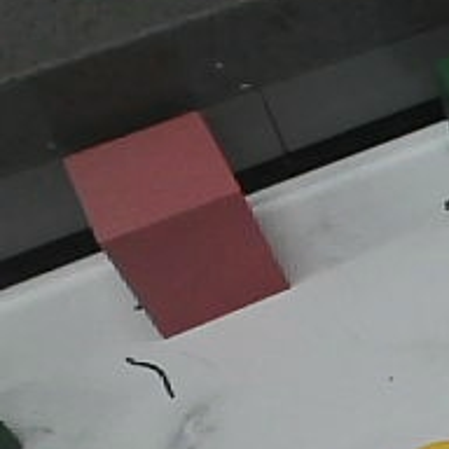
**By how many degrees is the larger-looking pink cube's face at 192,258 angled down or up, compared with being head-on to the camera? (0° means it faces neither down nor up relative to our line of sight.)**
38° down

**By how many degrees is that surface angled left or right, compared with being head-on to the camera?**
18° right

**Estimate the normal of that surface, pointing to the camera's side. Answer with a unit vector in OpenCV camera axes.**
[0.26, 0.58, -0.77]

